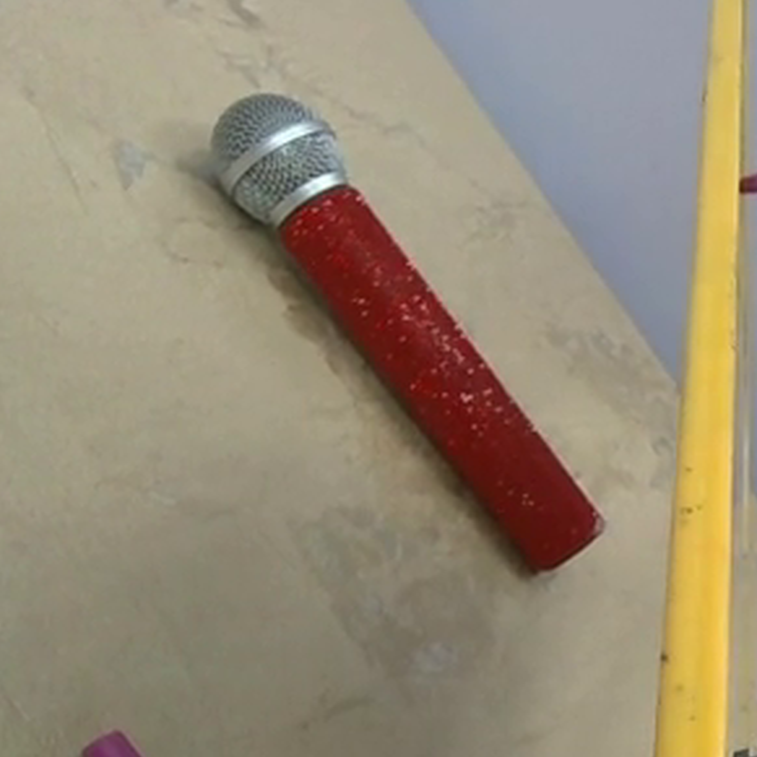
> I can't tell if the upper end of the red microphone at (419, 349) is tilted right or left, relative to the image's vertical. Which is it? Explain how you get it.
Ends: upper (233, 103); lower (574, 554)
Result: Left.
